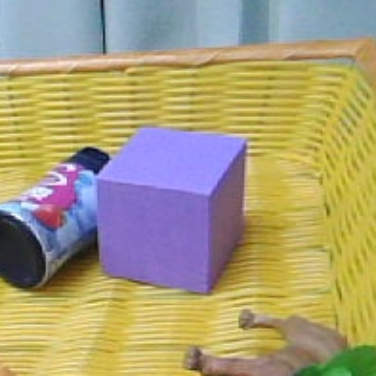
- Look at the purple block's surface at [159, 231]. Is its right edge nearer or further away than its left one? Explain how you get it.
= Normal (right, down, forward): x=-0.32, y=0.46, z=-0.82
Result: Nearer.
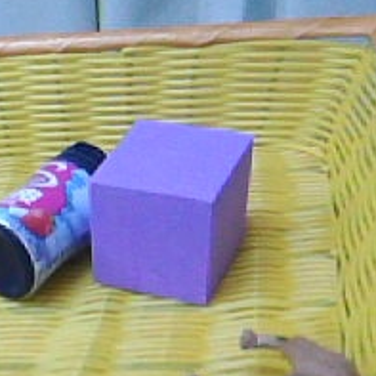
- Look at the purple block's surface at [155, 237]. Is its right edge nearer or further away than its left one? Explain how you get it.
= Normal (right, down, forward): x=-0.32, y=0.51, z=-0.80
Result: Nearer.
